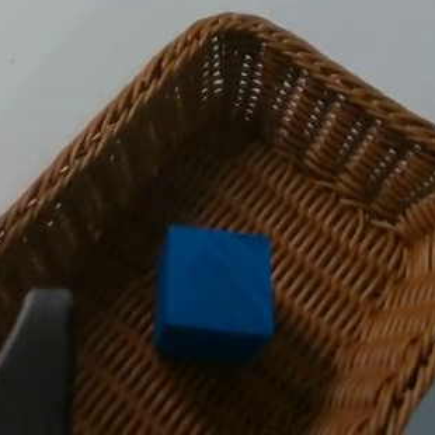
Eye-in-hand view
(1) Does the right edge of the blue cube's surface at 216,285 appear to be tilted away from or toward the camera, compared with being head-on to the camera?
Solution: away
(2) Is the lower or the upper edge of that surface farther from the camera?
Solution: upper
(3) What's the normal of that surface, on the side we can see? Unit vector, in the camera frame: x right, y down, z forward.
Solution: [0.20, -0.41, -0.89]
